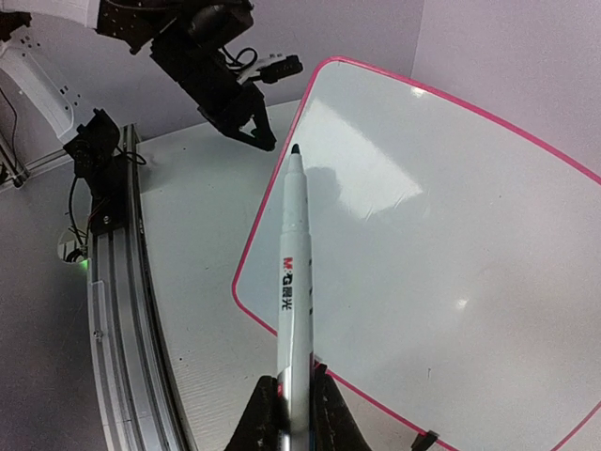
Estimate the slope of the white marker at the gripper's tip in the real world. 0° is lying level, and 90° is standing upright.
17 deg
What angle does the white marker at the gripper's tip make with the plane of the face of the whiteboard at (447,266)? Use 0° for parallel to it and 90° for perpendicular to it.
27 deg
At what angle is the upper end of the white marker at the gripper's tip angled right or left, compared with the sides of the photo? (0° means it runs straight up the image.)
Right by 1 deg
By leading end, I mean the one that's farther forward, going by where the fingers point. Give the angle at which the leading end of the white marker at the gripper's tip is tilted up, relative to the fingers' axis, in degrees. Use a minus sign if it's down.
41
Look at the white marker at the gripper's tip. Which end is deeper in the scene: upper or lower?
The upper end
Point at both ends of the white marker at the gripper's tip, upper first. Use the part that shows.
(297,145) and (292,450)
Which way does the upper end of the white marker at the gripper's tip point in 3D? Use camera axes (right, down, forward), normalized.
[0.01, -0.92, 0.39]
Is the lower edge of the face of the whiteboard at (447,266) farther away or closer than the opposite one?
Farther away
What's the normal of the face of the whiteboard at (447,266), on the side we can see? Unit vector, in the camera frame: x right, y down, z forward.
[-0.49, 0.13, -0.86]
